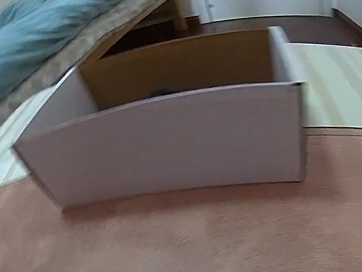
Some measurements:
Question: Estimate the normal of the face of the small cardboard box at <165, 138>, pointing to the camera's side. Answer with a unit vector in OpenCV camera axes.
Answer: x=-0.10, y=0.58, z=-0.81

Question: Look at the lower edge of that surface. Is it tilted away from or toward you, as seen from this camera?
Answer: Away

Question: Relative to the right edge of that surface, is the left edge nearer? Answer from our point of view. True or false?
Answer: False

